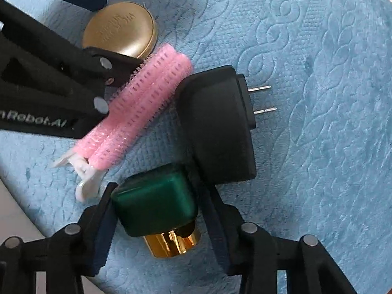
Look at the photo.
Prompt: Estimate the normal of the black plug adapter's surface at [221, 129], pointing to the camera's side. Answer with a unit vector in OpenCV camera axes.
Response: (-0.15, 0.07, -0.99)

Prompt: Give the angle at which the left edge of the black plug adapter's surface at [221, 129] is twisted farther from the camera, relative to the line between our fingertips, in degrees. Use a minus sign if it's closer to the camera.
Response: 18

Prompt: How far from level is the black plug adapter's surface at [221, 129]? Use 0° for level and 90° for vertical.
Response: 7°

